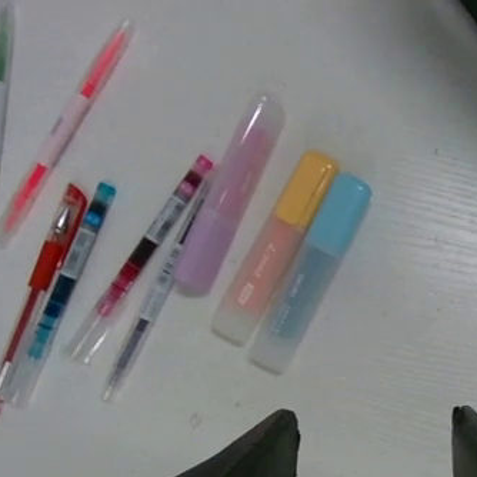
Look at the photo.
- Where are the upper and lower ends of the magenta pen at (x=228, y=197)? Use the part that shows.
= (x=273, y=97) and (x=186, y=292)
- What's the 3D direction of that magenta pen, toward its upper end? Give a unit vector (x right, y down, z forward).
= [0.41, -0.90, 0.14]
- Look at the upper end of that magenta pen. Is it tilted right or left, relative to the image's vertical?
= right
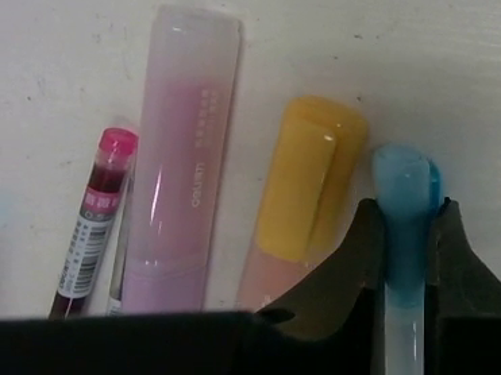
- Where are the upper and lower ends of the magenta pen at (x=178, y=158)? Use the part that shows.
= (x=194, y=9) and (x=163, y=312)
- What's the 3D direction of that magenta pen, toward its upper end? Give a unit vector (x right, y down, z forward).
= [0.09, -0.98, -0.18]
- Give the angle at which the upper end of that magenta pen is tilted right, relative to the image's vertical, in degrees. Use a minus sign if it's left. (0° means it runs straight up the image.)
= 6
